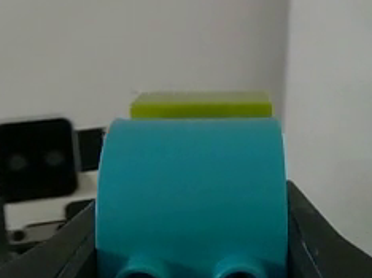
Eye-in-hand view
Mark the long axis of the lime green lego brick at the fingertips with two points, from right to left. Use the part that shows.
x=272, y=105 and x=130, y=106

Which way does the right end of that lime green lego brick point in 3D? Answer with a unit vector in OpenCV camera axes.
x=0.99, y=0.00, z=-0.11

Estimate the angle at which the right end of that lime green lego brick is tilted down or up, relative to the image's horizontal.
0°

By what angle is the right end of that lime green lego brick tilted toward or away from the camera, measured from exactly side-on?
5° toward the camera

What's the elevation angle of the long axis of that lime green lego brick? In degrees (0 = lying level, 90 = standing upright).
78°

